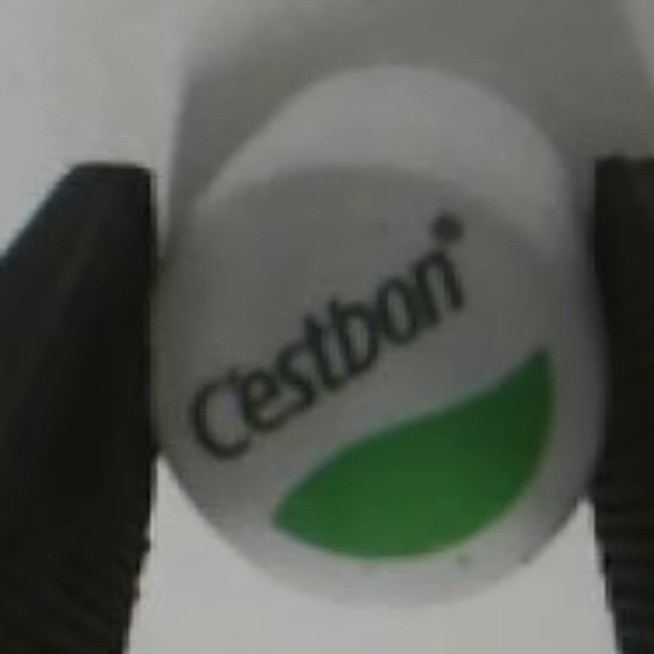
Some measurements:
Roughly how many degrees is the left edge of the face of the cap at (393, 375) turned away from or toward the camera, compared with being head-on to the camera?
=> Away from the camera by 10°
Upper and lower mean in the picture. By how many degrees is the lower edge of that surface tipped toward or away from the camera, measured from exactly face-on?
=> Away from the camera by 18°
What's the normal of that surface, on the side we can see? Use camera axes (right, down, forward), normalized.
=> x=-0.20, y=0.28, z=-0.94
